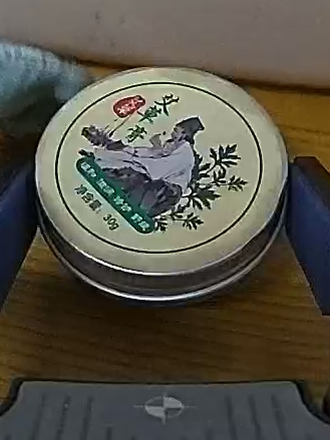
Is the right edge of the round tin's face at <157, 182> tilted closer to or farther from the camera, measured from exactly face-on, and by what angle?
closer to the camera by 4 degrees
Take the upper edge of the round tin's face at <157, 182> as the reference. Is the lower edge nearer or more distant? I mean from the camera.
nearer
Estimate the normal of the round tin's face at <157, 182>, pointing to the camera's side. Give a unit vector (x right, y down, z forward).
[-0.06, -0.39, -0.92]
